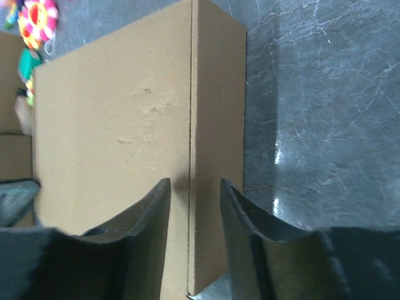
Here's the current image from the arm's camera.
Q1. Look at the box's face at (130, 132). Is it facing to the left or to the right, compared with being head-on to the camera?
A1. to the left

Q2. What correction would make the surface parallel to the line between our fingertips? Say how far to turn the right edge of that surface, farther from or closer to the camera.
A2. turn it farther from the camera by 38°

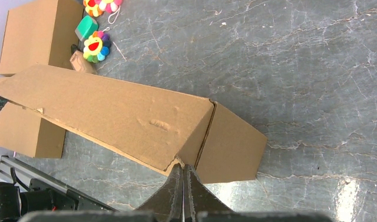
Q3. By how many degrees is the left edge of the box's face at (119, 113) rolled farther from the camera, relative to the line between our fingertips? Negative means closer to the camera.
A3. 15

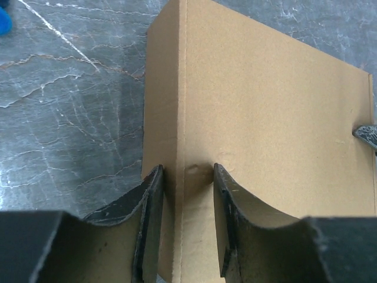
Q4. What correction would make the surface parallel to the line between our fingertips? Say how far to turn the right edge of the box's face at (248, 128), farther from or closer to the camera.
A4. turn it closer to the camera by 31°

